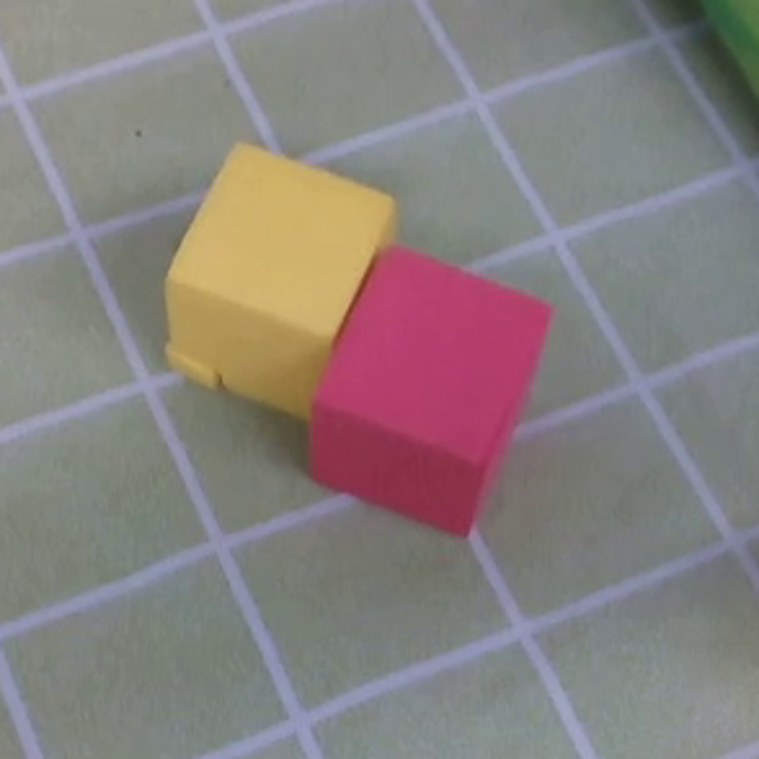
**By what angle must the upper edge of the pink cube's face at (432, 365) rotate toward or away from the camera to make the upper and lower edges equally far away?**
Turn it 29 degrees toward the camera

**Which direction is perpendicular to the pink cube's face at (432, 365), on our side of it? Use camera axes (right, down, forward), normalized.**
x=0.04, y=-0.47, z=-0.88

